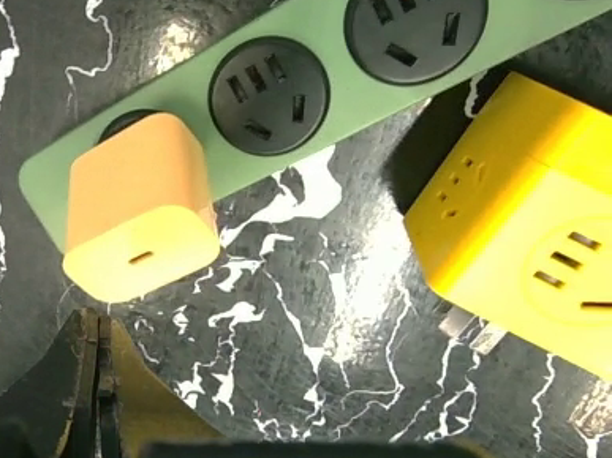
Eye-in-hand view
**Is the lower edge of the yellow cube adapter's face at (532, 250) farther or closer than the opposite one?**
farther

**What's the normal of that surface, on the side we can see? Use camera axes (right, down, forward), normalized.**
[0.01, 0.36, -0.93]

